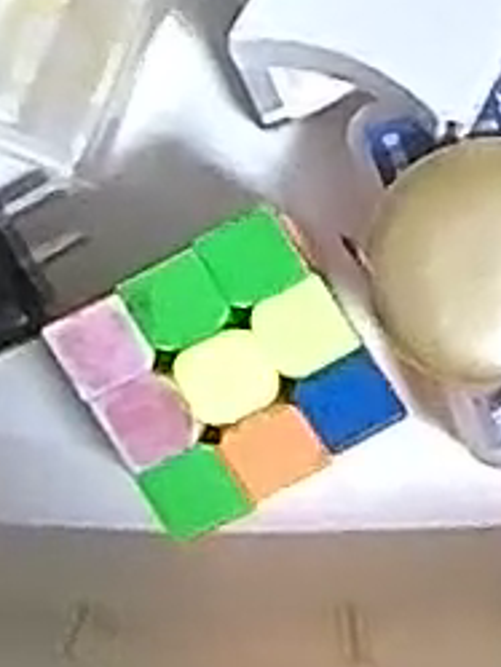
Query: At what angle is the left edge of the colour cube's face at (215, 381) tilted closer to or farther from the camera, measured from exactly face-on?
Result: Farther from the camera by 4 deg.
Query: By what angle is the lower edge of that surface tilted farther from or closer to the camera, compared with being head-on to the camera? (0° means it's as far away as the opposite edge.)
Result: Farther from the camera by 4 deg.
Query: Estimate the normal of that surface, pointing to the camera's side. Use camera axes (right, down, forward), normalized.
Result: (-0.06, 0.04, -1.00)
